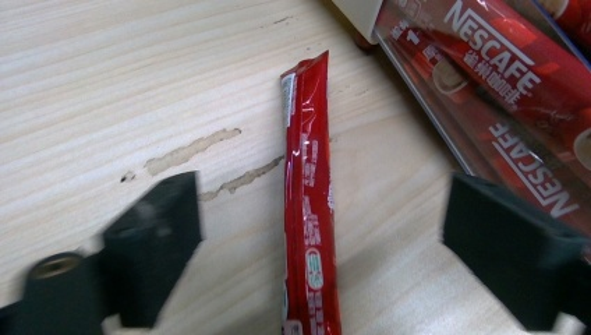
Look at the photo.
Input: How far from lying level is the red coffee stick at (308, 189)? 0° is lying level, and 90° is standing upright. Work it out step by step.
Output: Ends: lower (312, 334); upper (303, 53)
Axis, upper to lower (right, down, forward): [0.01, 0.92, -0.40]
Up: [0.07, -0.41, -0.91]
Result: 1 deg.
